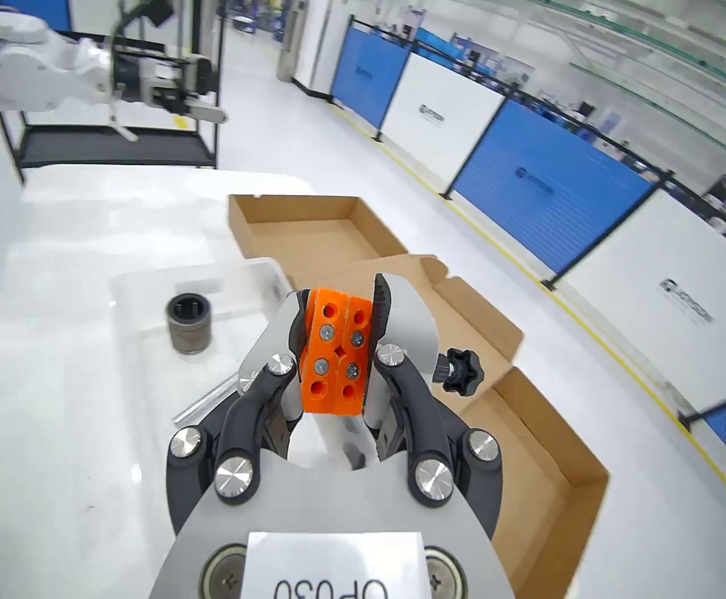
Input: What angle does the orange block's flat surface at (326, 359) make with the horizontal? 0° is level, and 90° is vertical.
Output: 39°
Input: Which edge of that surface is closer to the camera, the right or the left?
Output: left
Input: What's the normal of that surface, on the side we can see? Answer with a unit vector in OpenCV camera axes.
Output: x=0.31, y=-0.02, z=-0.95
